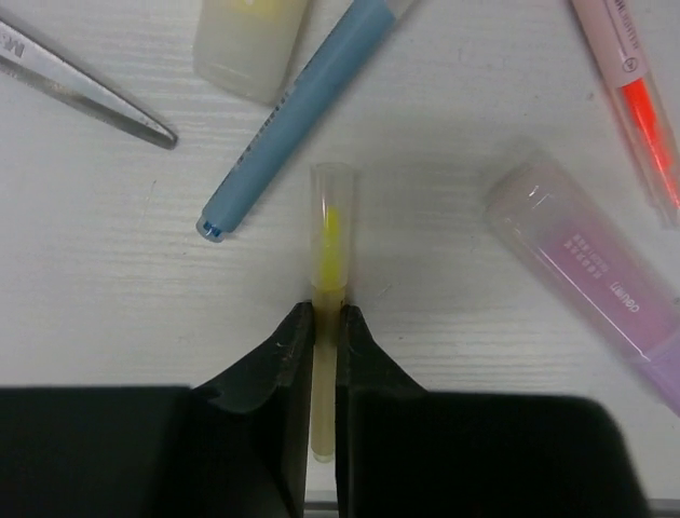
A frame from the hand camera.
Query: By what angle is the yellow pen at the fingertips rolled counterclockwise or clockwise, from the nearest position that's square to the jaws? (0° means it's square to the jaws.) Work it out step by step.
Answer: Ends: upper <334, 164>; lower <319, 461>
Axis, lower to upper (right, down, forward): (0.06, -0.93, -0.35)
Fingers: (0.01, -0.76, 0.65)
Result: 4 deg CW
